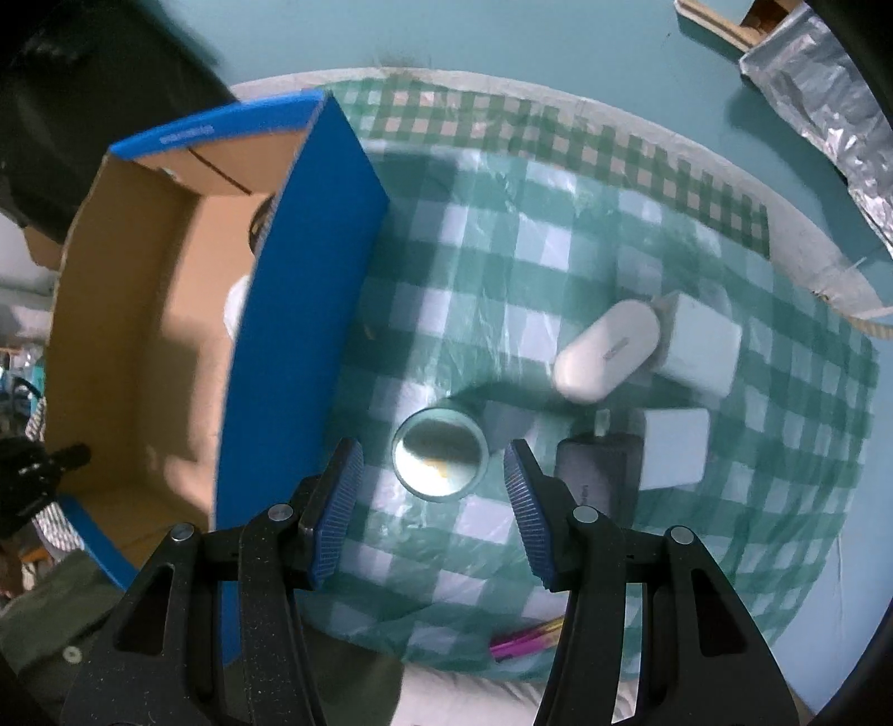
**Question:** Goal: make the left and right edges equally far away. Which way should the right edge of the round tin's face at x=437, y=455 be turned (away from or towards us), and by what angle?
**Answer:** Turn it away from us by 10 degrees.

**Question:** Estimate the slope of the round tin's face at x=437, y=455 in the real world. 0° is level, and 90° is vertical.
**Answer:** 3 degrees.

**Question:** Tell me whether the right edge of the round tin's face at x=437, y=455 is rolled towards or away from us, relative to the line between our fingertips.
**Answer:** Towards.

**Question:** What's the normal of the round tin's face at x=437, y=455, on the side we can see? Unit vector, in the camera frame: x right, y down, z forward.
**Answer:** (-0.14, -0.06, -0.99)

